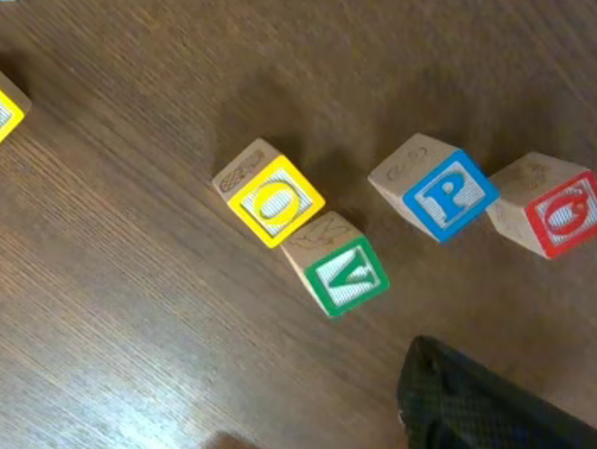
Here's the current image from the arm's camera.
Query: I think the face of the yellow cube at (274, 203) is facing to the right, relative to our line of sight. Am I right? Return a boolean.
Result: True
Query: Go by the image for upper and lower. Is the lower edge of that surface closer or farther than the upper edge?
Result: Farther
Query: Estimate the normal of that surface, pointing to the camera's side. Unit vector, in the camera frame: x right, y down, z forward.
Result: (0.32, 0.36, -0.88)
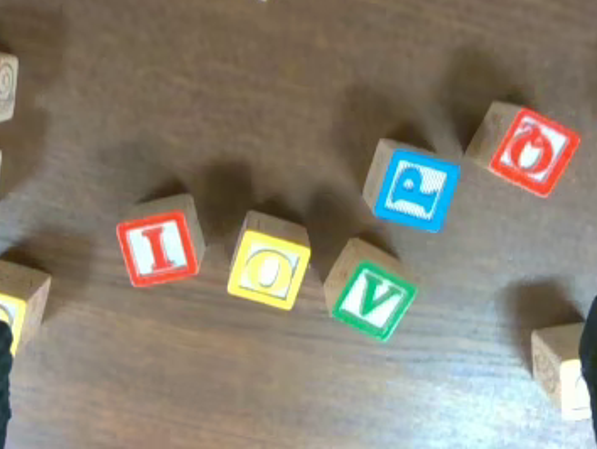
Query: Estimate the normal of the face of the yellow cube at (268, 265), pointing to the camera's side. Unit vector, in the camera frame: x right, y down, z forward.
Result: (0.04, 0.31, -0.95)
